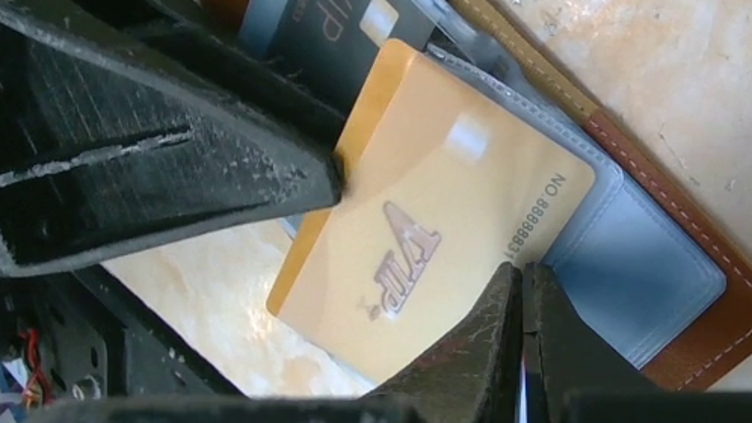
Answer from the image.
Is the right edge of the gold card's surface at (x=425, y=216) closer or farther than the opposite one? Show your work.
Normal (right, down, forward): [-0.44, 0.35, -0.83]
Result: Closer.

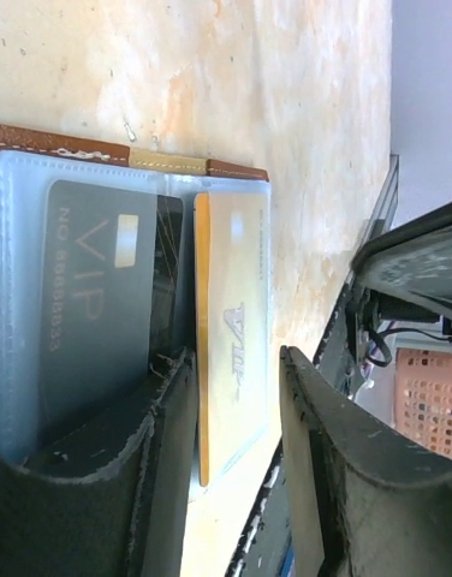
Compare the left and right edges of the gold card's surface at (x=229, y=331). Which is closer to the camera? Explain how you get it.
Normal (right, down, forward): [0.91, 0.06, -0.41]
Result: Left.

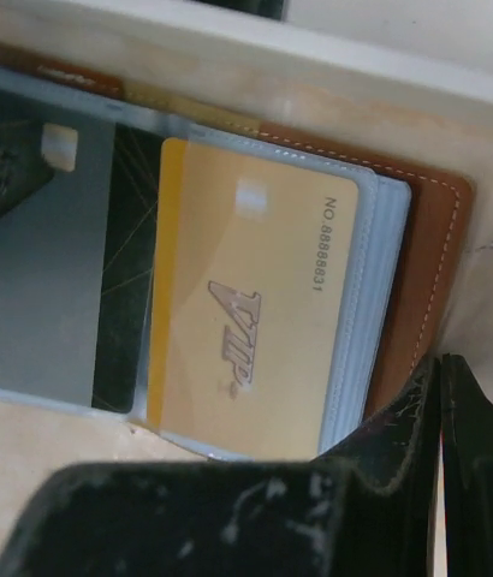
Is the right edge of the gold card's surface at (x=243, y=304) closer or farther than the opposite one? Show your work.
Normal (right, down, forward): [-0.48, 0.24, -0.84]
Result: Closer.

